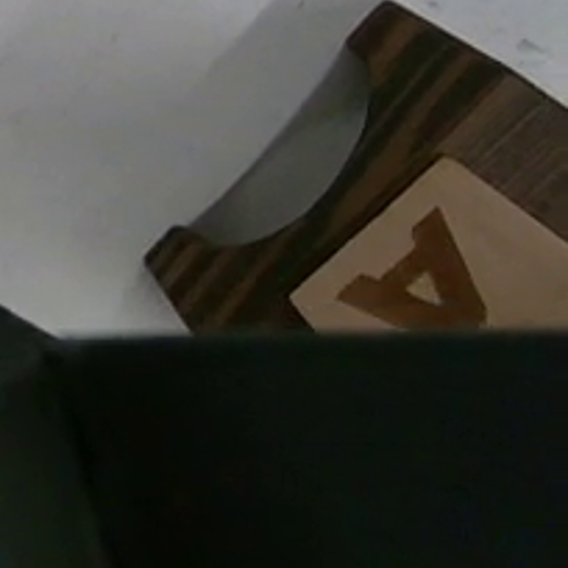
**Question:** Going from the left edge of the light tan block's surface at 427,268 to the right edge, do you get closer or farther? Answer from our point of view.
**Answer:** closer

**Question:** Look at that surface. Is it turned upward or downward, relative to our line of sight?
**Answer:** upward

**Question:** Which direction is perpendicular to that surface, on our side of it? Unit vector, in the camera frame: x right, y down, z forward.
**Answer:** x=-0.61, y=-0.45, z=-0.65

